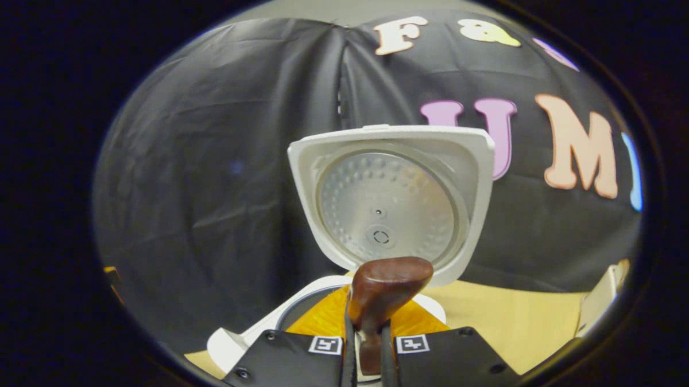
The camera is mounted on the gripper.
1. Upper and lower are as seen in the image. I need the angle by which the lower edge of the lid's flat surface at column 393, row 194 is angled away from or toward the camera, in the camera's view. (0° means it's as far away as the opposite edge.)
away from the camera by 25 degrees
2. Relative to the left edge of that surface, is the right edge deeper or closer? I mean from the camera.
closer
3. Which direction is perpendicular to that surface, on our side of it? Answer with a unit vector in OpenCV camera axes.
[-0.55, 0.40, -0.73]
